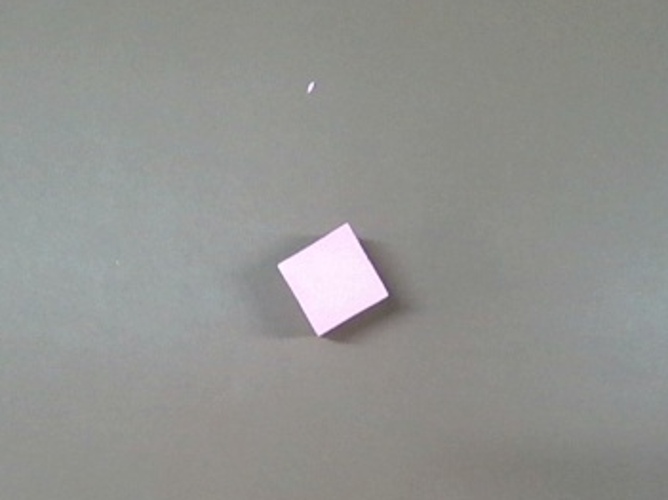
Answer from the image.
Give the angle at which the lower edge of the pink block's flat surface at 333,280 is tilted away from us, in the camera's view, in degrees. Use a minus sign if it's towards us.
-5

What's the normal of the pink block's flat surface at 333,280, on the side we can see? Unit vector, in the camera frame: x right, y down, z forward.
(-0.01, -0.12, -0.99)

